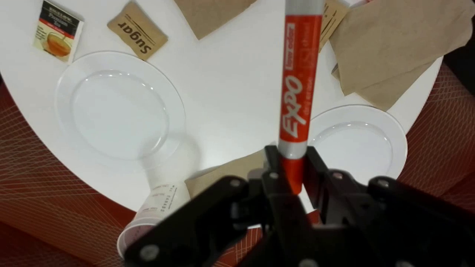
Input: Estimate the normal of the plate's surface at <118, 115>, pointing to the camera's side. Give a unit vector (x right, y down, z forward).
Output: (0.01, 0.41, -0.91)
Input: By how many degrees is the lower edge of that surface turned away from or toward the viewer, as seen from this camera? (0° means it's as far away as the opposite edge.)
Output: away by 22°
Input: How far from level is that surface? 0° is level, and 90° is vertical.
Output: 1°
